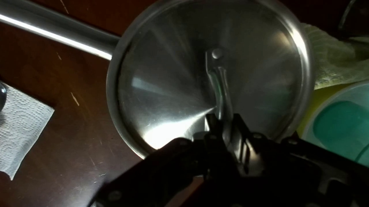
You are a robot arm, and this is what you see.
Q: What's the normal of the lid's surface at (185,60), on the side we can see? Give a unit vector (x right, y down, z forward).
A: [0.06, 0.32, -0.95]
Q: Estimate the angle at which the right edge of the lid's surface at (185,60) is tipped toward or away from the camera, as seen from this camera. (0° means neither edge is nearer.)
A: Away by 4 deg
